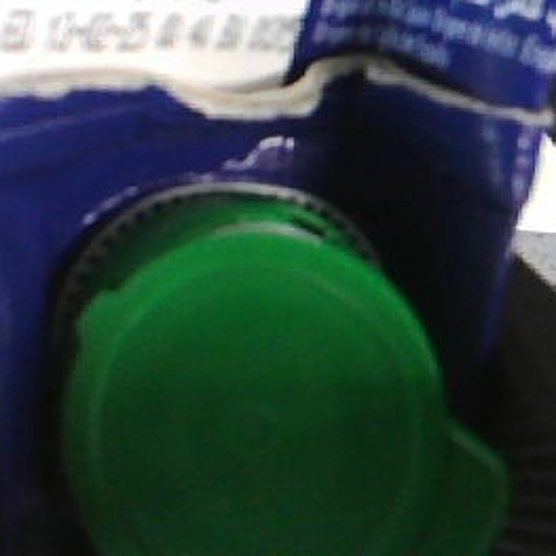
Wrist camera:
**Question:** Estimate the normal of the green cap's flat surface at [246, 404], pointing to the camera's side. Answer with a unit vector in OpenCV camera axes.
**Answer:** [0.16, 0.30, -0.94]

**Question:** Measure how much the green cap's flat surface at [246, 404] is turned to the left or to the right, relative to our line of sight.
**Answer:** 8° right

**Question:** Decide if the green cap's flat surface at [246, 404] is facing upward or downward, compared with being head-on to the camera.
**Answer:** down

